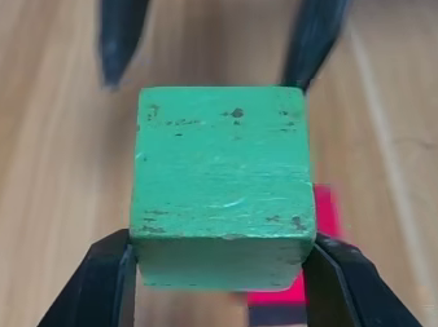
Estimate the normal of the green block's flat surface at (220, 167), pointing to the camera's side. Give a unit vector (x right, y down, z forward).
[0.02, -0.52, -0.86]
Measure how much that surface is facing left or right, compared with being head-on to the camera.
2° right
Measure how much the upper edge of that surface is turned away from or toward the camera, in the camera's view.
31° away from the camera
